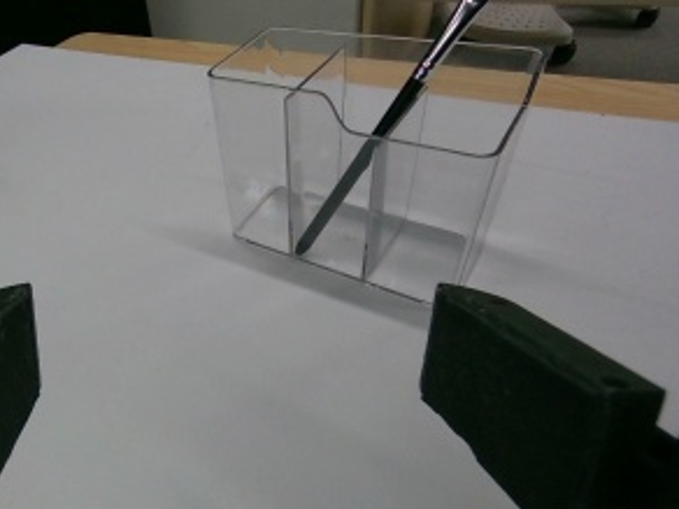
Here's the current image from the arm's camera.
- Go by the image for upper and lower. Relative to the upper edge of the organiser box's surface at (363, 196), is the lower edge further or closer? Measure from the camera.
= Further.
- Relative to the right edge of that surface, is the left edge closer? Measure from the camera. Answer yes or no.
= No.
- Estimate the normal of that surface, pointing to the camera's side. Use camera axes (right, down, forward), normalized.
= [-0.43, 0.63, -0.65]
